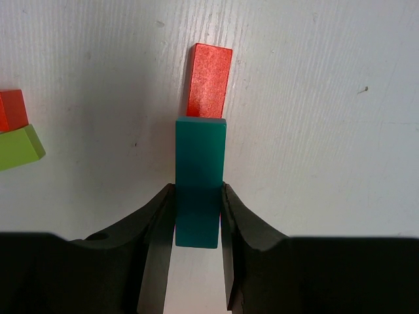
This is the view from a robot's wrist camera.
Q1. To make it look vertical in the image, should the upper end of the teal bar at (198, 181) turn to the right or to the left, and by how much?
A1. 0°

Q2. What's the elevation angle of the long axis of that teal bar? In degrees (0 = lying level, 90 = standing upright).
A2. 0°

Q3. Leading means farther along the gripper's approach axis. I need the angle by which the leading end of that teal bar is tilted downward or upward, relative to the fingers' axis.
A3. 58° upward

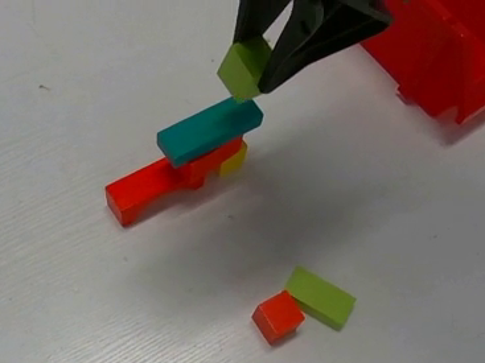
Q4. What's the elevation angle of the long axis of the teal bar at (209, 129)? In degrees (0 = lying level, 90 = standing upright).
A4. 2°

